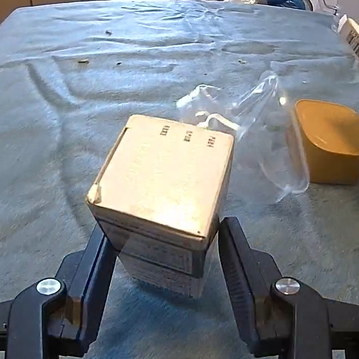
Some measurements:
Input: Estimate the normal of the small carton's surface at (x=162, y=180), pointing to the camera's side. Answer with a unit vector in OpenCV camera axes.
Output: (-0.05, -0.51, -0.86)
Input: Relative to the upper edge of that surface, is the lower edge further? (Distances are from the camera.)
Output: no
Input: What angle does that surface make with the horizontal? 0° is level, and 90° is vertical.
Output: 14 deg
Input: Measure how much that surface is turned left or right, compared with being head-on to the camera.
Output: left by 6 deg
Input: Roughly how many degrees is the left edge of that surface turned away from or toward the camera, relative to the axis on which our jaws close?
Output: away from the camera by 6 deg
